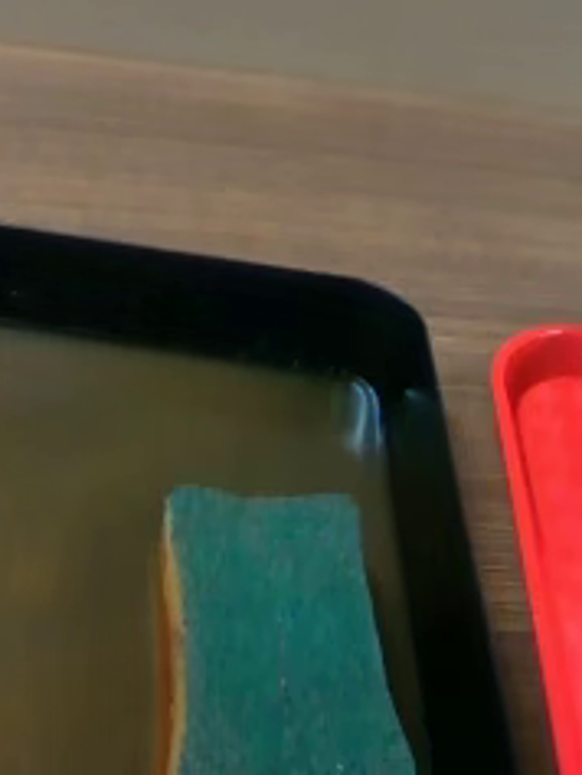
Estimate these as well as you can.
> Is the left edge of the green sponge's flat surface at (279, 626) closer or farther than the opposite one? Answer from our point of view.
Closer.
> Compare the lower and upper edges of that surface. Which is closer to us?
The lower edge.
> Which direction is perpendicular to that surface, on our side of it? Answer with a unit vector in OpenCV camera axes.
[0.18, -0.73, -0.66]
